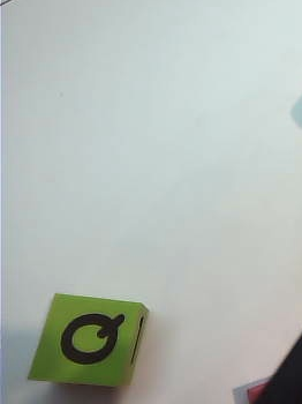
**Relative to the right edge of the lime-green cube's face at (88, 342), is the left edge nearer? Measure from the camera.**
No

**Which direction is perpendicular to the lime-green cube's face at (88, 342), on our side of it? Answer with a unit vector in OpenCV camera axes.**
(-0.08, -0.27, -0.96)

